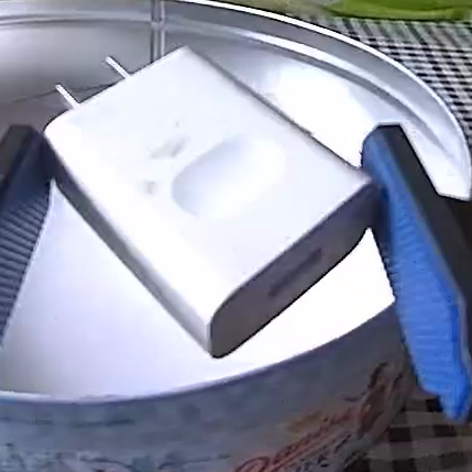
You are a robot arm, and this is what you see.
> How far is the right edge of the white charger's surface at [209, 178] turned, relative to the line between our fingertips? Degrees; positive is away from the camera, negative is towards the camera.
-4
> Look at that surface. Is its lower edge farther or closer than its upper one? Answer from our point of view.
Closer.
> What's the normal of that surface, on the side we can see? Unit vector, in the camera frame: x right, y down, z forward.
(-0.02, -0.51, -0.86)
